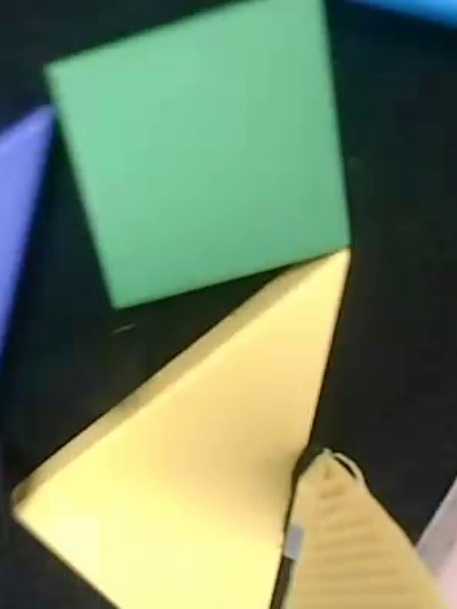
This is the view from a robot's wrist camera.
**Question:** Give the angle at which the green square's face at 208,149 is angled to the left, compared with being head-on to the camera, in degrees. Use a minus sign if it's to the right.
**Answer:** -12

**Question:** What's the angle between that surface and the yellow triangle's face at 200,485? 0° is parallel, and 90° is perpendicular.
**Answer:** 3 degrees

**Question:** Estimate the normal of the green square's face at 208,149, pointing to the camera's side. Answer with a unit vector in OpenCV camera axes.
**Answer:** x=0.24, y=0.33, z=-0.91

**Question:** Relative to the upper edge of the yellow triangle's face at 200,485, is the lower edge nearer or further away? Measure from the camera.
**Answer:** further away

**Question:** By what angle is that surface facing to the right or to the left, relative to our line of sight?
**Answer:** right by 16 degrees

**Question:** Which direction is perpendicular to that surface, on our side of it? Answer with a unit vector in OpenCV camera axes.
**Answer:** x=0.28, y=0.33, z=-0.90

